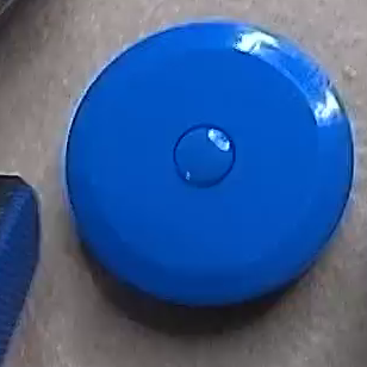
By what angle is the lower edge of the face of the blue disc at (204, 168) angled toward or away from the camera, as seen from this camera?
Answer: 1° toward
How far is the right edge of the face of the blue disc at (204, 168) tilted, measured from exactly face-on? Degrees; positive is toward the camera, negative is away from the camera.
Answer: 5
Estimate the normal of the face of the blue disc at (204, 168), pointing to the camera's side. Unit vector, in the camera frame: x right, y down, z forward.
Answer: [-0.12, 0.00, -0.99]
